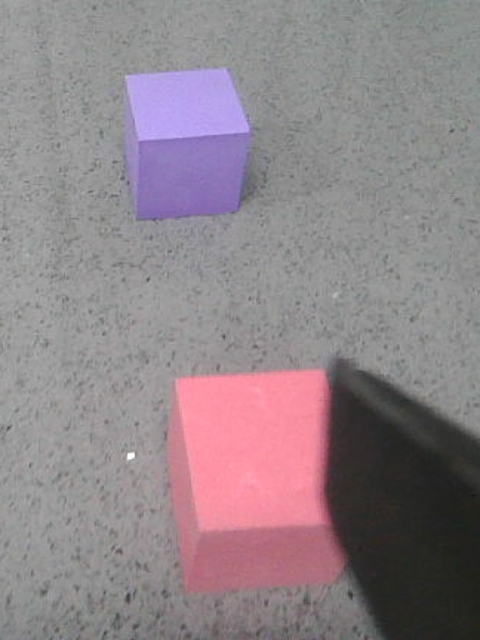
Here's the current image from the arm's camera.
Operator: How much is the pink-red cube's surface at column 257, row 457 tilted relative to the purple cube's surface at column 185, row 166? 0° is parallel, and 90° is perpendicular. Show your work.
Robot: Normal (right, down, forward): [0.12, -0.60, -0.79]
Other normal: [0.21, 0.79, -0.58]
Result: 89 degrees
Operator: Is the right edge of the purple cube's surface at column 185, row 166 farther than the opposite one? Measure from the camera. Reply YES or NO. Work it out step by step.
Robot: Normal (right, down, forward): [0.21, 0.79, -0.58]
Result: YES
